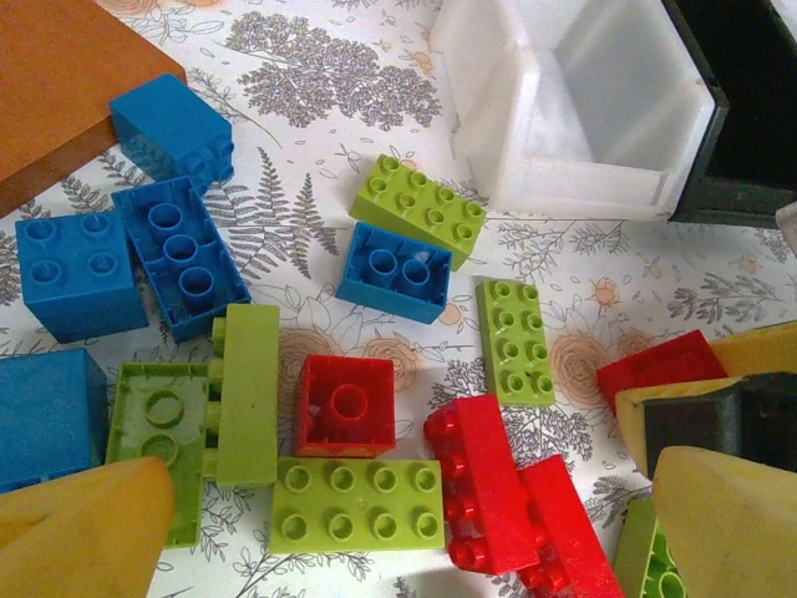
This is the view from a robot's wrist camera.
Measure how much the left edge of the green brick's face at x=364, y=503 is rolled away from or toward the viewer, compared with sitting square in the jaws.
19 degrees toward the viewer
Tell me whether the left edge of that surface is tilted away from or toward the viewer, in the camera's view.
Toward the viewer
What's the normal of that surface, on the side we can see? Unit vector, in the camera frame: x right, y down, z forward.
x=0.30, y=-0.42, z=-0.85
